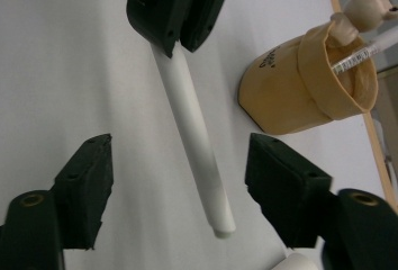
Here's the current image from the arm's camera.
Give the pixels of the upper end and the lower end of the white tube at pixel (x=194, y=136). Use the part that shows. (x=165, y=39) and (x=224, y=237)
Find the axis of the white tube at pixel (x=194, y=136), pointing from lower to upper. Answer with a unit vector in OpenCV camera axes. (-0.27, -0.93, -0.24)
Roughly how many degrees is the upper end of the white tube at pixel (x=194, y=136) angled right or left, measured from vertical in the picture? Left by 17 deg
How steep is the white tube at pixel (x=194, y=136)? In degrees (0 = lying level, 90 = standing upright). 13 deg
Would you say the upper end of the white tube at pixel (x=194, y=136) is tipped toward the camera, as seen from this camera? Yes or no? Yes
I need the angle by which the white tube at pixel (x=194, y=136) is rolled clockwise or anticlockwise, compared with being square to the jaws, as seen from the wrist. Anticlockwise by 18 deg
